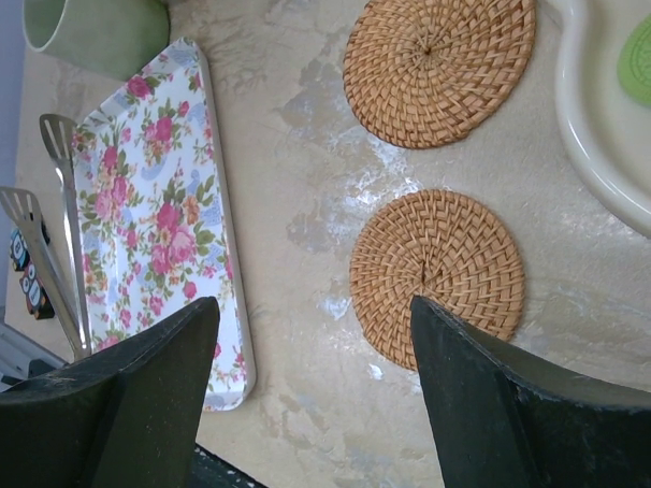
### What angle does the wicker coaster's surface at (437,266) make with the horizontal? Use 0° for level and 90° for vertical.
1°.

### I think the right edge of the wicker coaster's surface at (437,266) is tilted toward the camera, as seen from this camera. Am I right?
Yes.

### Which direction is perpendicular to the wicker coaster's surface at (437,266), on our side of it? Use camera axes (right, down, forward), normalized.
[-0.55, -0.03, -0.83]

